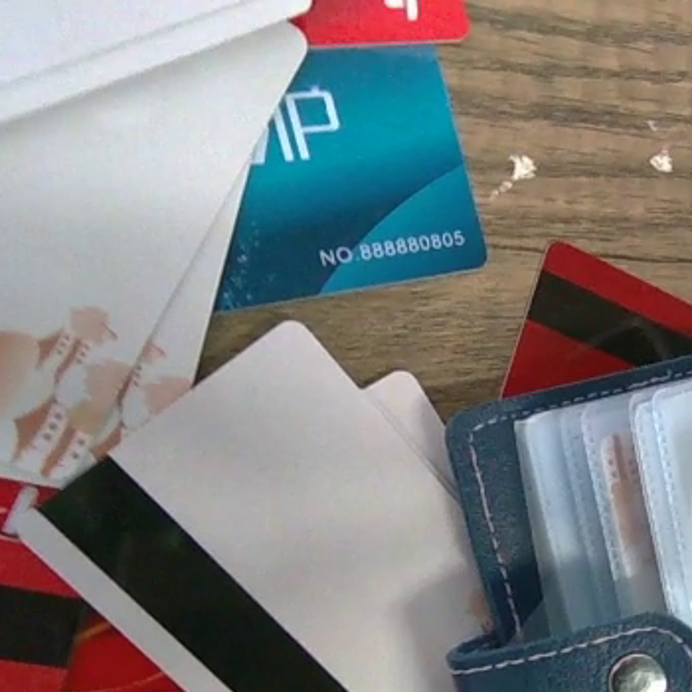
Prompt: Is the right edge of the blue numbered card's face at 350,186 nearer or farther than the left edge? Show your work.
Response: Normal (right, down, forward): [0.15, -0.16, -0.98]
Result: farther

